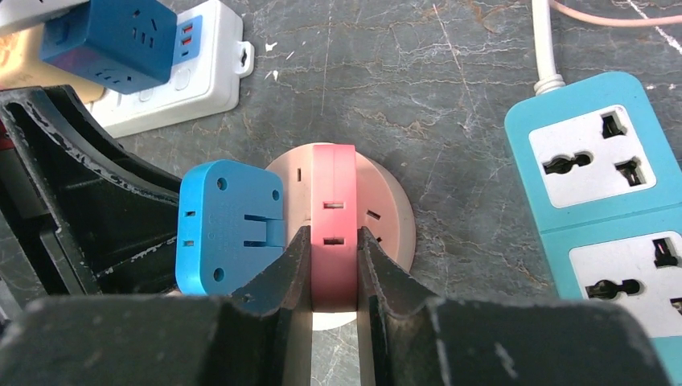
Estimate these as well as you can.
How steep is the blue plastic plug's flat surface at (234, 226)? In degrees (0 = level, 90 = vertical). 86 degrees
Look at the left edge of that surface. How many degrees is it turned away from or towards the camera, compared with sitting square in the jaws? Towards by 59 degrees
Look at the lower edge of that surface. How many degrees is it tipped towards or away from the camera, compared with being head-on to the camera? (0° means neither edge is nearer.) Towards by 3 degrees
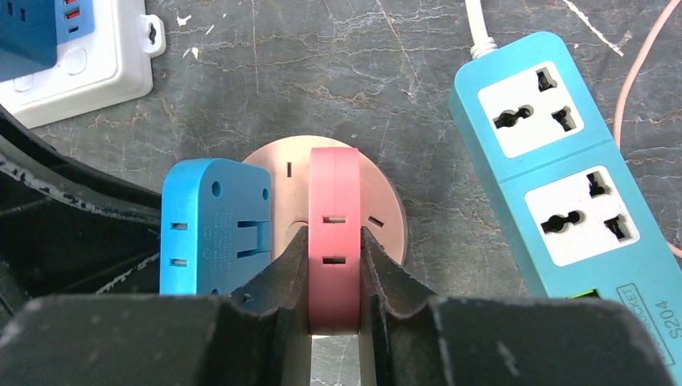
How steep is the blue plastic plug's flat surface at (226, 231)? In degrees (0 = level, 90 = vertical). 85 degrees
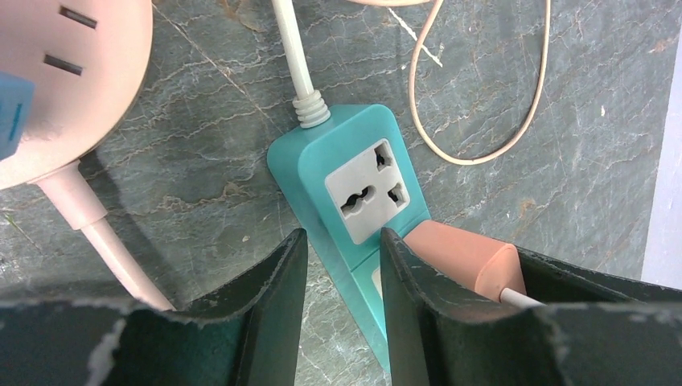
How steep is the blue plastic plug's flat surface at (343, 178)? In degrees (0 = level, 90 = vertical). 1 degree
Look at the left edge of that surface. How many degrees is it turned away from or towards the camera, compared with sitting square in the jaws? Towards by 32 degrees
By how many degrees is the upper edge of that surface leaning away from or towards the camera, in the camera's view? Towards by 9 degrees
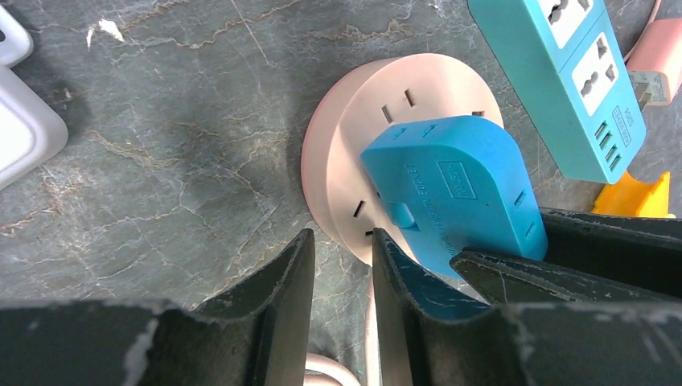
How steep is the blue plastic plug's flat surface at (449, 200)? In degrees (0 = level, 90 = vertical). 73 degrees
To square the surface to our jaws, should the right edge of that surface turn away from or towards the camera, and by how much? Turn it away from the camera by 38 degrees
